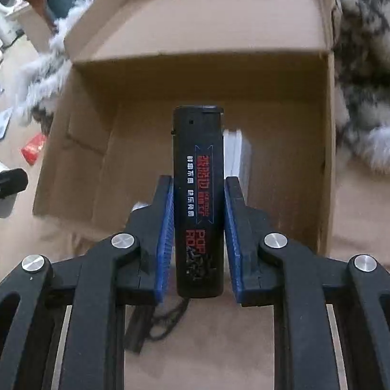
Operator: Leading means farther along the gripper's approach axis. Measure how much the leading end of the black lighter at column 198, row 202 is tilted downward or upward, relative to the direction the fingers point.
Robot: up by 64°
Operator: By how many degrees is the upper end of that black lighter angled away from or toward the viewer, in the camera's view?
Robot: toward by 7°
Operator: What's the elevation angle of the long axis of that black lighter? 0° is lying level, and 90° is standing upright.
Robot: 32°
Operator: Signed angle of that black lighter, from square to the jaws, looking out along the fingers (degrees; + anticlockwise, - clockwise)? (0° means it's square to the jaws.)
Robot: 0
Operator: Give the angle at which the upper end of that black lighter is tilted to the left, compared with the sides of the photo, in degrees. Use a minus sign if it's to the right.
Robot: 0
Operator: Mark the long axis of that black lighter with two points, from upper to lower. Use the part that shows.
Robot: column 198, row 105 and column 198, row 298
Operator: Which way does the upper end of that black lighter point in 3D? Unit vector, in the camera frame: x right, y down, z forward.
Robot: [0.00, -1.00, -0.08]
